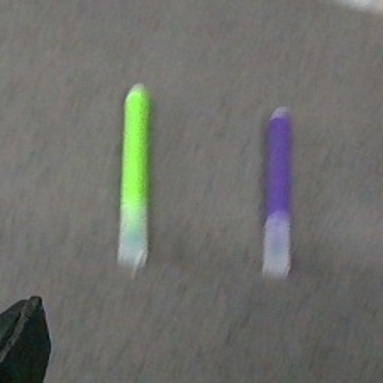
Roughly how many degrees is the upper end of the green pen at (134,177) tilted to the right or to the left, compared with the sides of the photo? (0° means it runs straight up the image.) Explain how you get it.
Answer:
Ends: upper (137,85); lower (131,268)
Result: To the right by 2°.
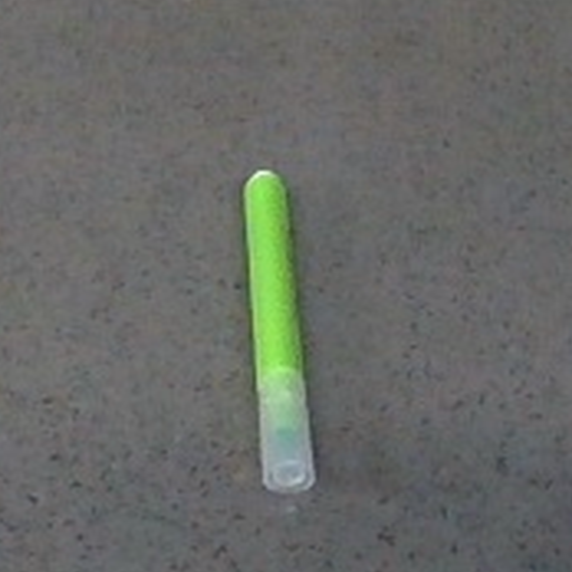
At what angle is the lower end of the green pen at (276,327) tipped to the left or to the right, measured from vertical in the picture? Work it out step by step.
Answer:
Ends: lower (289,492); upper (263,172)
Result: To the right by 5°.
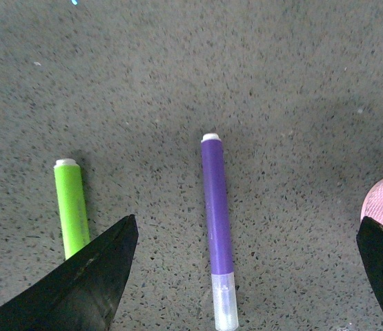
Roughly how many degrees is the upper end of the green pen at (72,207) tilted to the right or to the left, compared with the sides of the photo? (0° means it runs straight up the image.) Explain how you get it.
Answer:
Ends: upper (66,158); lower (79,256)
Result: To the left by 8°.
